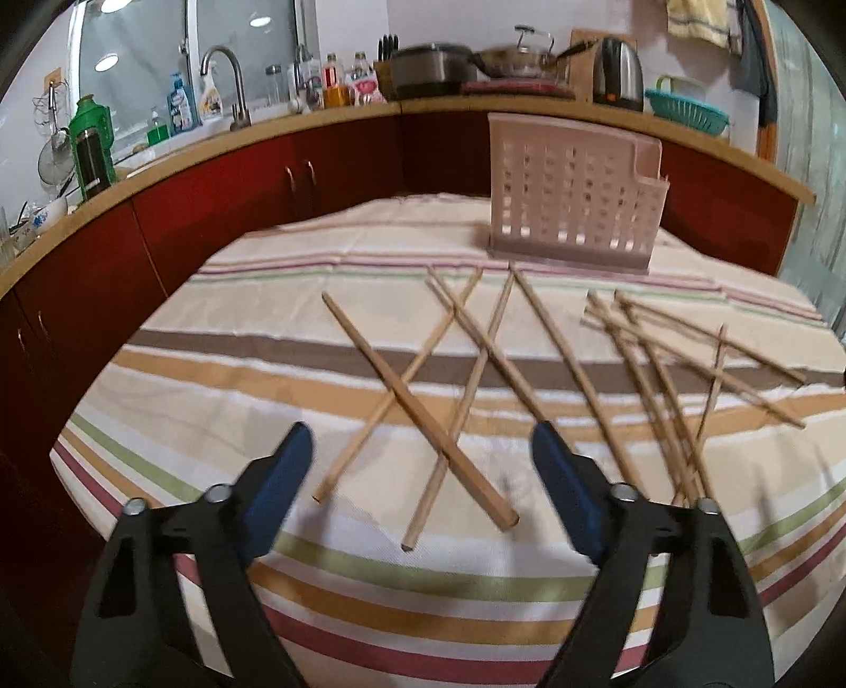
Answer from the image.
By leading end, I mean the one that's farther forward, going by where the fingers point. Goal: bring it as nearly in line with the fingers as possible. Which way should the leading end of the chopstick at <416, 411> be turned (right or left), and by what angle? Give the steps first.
Ends: upper <323, 292>; lower <514, 524>
Axis, lower to upper (right, down, forward): x=-0.55, y=-0.53, z=0.65
Fingers: x=-0.01, y=-0.27, z=0.96
Result: Turn it right by 35°.
